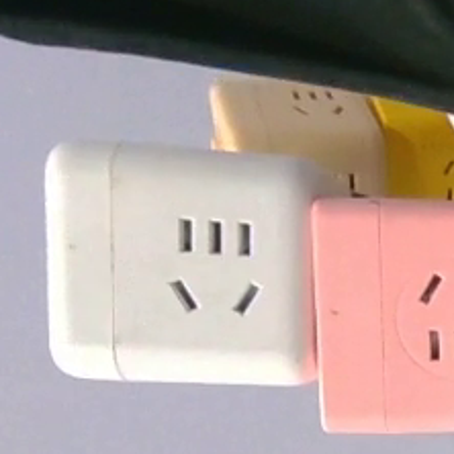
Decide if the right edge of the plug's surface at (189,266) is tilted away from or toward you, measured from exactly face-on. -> Toward
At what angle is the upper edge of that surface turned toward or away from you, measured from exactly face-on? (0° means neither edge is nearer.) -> 3° away
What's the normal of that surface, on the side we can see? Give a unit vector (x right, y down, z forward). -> (-0.32, -0.09, -0.94)
